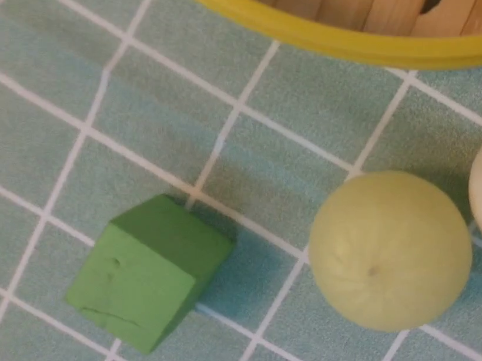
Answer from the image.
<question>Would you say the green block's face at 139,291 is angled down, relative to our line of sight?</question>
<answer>Yep</answer>
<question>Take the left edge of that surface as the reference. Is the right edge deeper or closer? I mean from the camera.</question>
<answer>Closer</answer>
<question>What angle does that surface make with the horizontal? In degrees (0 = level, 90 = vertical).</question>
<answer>1 degree</answer>
